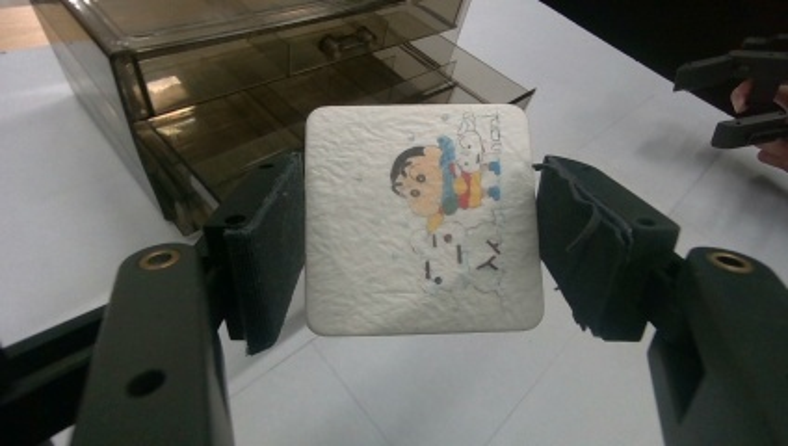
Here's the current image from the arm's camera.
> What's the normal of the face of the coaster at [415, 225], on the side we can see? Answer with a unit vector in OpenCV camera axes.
x=0.02, y=-0.19, z=-0.98
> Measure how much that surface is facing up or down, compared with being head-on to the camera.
up by 11°
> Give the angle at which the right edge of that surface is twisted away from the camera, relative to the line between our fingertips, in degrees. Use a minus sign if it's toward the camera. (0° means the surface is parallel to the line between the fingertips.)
1
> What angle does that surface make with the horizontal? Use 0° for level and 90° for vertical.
30°
